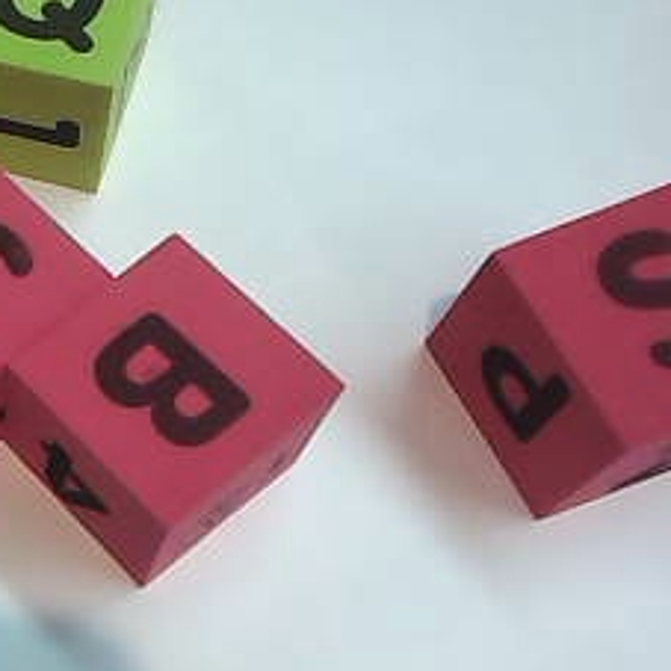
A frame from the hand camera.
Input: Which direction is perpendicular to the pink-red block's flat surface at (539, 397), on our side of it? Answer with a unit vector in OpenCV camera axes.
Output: (-0.85, 0.35, -0.38)
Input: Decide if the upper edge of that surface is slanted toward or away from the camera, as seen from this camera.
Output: toward the camera
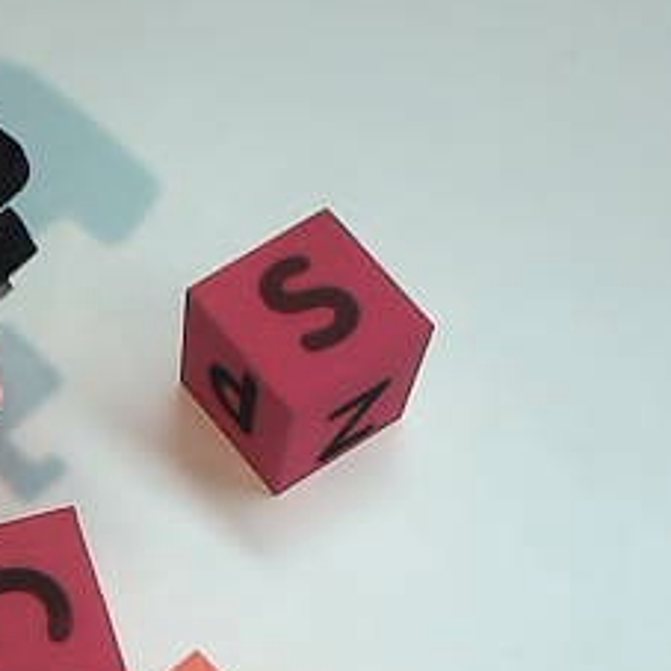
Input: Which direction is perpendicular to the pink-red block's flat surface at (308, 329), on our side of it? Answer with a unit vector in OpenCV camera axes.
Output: (0.12, -0.54, -0.83)
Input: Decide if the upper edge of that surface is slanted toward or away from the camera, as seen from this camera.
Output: away from the camera
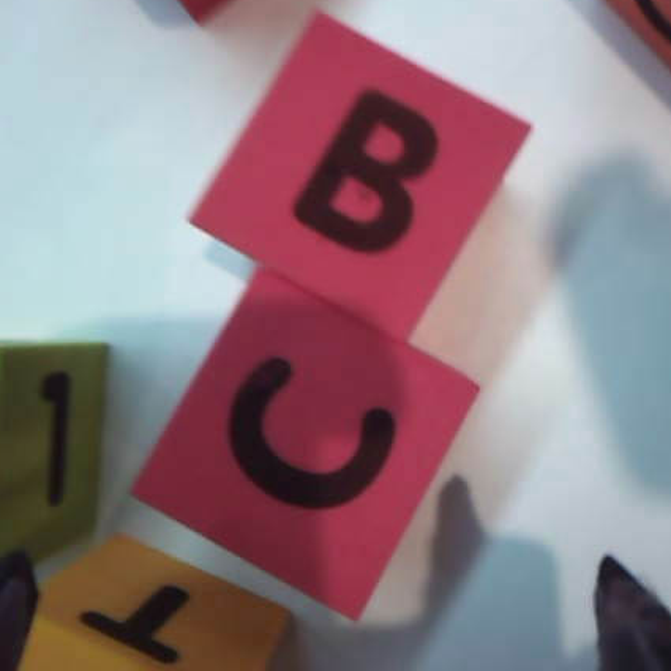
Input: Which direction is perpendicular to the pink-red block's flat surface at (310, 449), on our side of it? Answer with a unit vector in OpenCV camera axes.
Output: (-0.11, -0.01, -0.99)
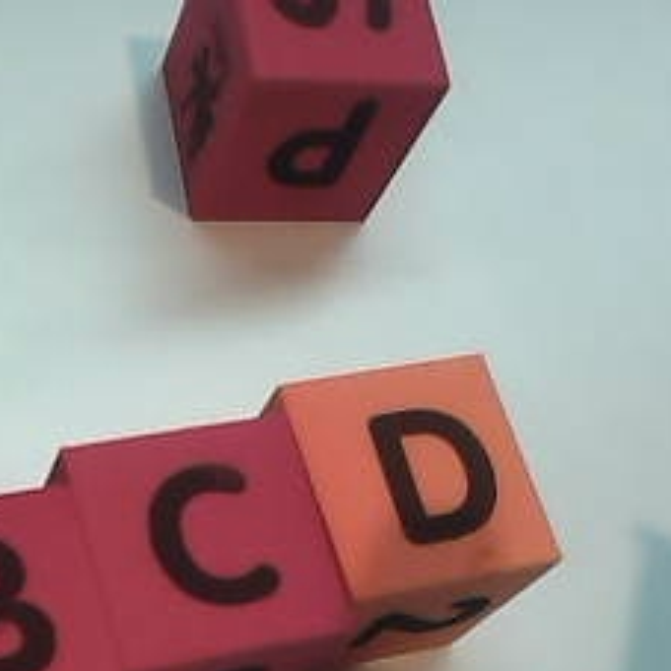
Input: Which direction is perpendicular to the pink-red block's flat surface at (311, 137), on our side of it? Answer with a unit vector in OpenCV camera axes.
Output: (0.22, 0.84, -0.50)
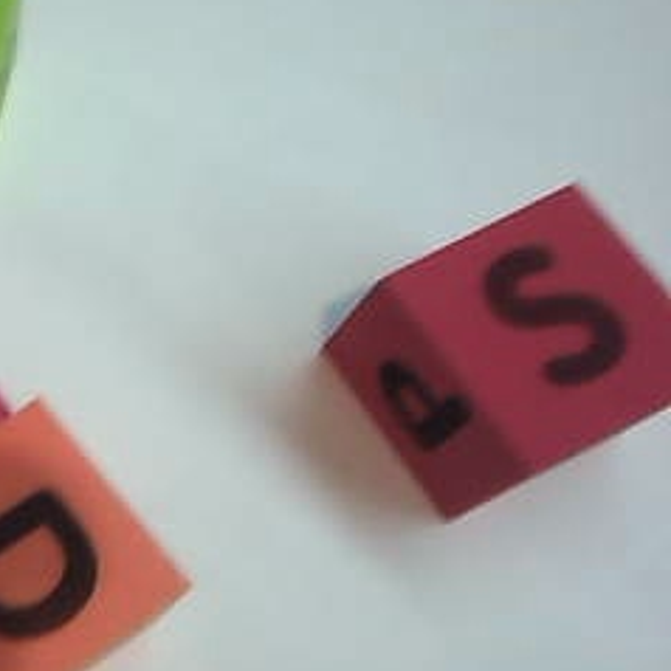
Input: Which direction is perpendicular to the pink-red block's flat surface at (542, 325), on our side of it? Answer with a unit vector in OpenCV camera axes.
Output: (0.25, -0.33, -0.91)
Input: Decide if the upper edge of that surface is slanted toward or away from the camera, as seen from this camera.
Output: away from the camera
